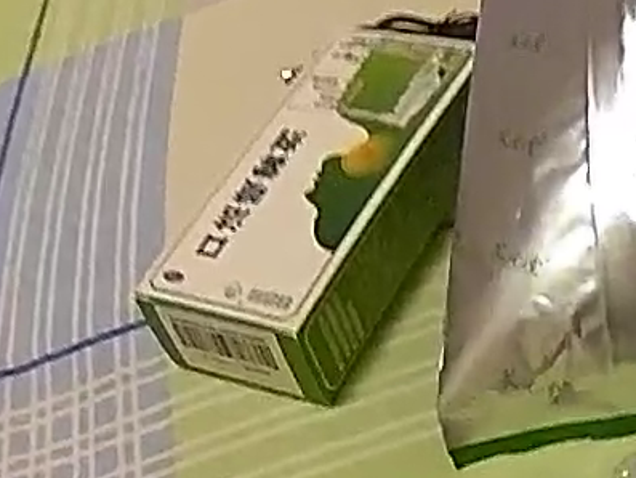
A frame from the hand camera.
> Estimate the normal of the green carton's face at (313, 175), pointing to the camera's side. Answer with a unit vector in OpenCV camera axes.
x=-0.29, y=-0.68, z=-0.67
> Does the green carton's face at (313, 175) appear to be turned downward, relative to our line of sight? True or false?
False.
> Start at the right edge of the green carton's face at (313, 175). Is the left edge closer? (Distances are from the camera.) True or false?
False.
